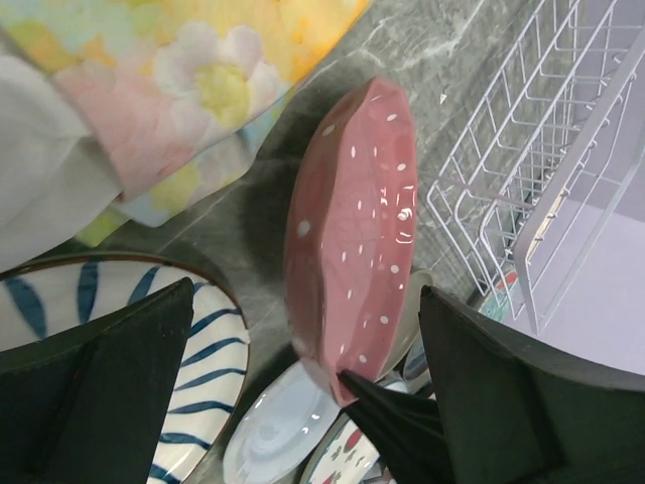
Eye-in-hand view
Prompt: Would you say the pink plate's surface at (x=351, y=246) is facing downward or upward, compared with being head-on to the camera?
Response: Down.

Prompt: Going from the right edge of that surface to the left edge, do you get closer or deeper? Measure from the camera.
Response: Closer.

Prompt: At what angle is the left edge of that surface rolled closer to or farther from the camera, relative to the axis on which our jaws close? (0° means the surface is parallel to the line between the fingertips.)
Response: Closer by 66°.

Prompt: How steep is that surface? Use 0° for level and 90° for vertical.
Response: 23°.

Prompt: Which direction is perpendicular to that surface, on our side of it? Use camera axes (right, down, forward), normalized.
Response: (0.91, 0.13, -0.38)

